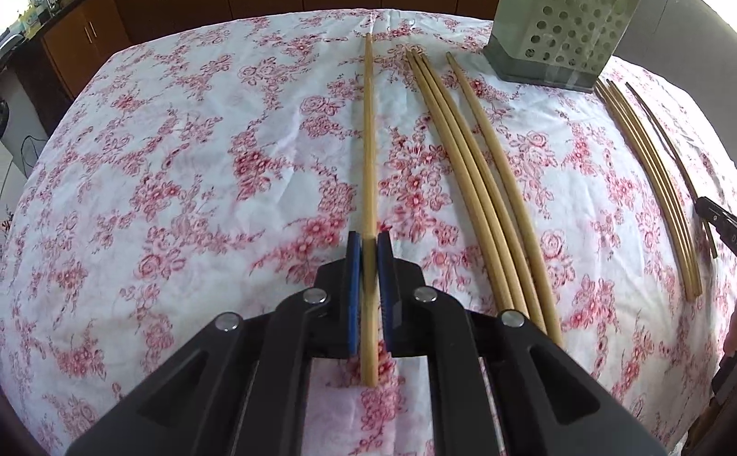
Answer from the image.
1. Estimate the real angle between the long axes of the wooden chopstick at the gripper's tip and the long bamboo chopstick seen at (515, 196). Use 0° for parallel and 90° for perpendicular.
5 degrees
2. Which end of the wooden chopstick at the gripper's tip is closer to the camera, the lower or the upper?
the lower end
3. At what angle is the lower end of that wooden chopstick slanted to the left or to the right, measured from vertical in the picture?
0 degrees
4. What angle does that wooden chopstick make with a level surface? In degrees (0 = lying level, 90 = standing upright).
0 degrees
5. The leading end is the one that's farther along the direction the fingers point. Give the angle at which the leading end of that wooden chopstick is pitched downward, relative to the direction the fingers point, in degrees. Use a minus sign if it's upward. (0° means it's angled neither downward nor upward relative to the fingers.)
-38
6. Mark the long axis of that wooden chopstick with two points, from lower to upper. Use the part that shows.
(369, 386) and (368, 33)
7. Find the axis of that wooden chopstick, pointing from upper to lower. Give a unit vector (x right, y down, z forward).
[0.00, 0.90, -0.43]
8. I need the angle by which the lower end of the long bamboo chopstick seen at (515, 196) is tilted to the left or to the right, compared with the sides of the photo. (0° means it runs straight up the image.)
20 degrees to the right
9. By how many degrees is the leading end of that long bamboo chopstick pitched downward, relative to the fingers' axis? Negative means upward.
-39
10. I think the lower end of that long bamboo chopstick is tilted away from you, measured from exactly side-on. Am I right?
no
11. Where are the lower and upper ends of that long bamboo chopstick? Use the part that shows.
(555, 348) and (447, 52)
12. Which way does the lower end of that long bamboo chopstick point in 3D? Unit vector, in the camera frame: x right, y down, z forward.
[0.08, 0.91, -0.41]
